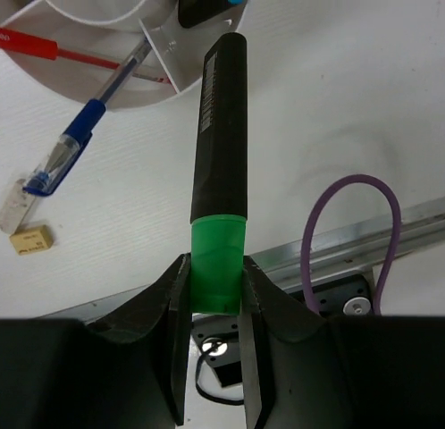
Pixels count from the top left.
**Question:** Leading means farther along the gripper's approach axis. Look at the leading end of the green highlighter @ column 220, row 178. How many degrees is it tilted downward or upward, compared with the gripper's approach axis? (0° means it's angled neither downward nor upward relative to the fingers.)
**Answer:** upward by 24 degrees

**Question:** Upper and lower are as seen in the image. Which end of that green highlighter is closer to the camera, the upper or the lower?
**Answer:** the lower end

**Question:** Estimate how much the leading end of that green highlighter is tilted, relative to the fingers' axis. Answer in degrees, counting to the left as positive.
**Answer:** -3

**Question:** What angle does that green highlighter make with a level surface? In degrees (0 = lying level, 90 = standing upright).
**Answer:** 43 degrees

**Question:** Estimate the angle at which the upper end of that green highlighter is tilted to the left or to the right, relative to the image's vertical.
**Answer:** to the right by 3 degrees

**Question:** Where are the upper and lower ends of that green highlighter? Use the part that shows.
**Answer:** column 227, row 33 and column 214, row 314

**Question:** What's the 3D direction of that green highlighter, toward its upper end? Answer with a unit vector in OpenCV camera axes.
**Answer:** (0.04, -0.96, 0.29)

